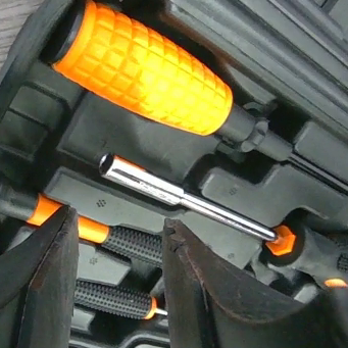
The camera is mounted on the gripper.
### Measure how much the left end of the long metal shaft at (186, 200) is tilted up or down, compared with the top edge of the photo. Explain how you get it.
Ends: left (99, 163); right (277, 238)
Result: 23° up

